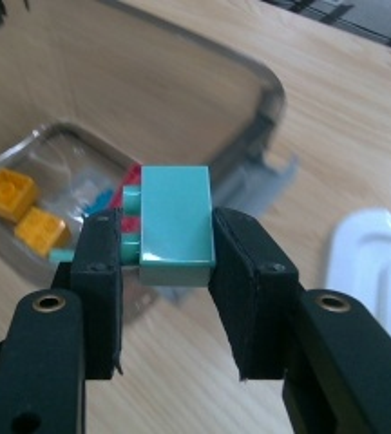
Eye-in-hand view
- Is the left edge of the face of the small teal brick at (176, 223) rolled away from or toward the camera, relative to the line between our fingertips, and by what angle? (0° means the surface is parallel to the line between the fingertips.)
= away by 2 degrees
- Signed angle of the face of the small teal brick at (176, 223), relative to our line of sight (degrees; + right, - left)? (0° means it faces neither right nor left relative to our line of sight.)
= 5
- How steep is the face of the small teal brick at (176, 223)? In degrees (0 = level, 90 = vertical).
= 4 degrees
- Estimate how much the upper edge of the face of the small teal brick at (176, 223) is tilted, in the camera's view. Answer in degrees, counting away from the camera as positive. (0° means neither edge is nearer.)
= 33
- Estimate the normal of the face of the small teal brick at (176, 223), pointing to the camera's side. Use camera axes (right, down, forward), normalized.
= x=0.11, y=-0.55, z=-0.83
